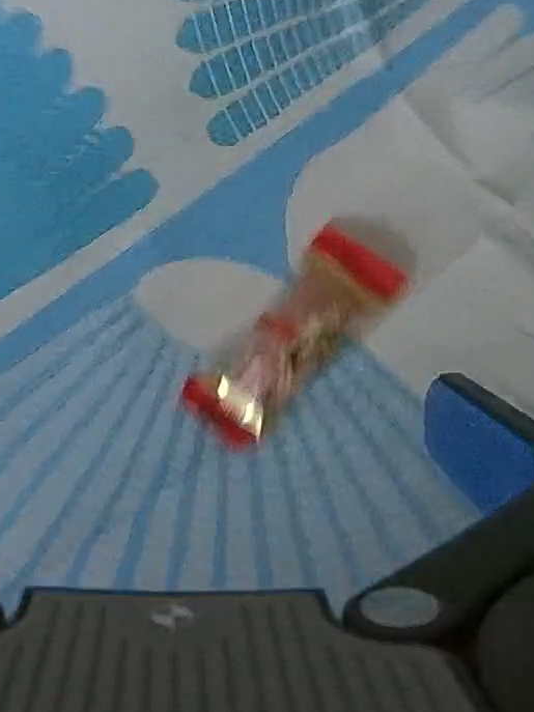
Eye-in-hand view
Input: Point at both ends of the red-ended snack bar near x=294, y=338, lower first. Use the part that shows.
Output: x=212, y=430 and x=374, y=243
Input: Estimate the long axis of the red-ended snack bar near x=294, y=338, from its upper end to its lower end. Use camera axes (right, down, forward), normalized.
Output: [-0.65, 0.75, -0.12]
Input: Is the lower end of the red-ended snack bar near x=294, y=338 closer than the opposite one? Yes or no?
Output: Yes
